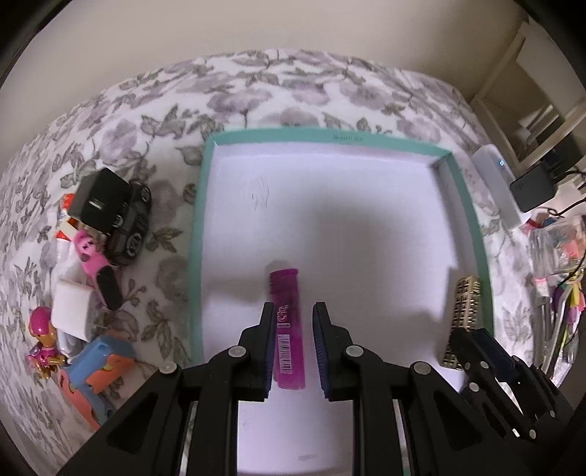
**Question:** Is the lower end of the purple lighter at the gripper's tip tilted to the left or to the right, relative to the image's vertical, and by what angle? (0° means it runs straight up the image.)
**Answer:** right by 5 degrees

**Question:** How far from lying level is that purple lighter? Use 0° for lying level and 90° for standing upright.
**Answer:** 1 degree

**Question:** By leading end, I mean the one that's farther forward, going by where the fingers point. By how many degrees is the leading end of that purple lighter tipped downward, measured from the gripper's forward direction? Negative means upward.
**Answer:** -58

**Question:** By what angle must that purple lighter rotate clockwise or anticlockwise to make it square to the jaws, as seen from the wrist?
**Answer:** turn it clockwise by 5 degrees

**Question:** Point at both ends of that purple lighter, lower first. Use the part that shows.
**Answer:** x=293, y=390 and x=283, y=269

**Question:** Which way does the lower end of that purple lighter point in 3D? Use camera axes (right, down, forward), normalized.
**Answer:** (0.08, 0.94, -0.33)

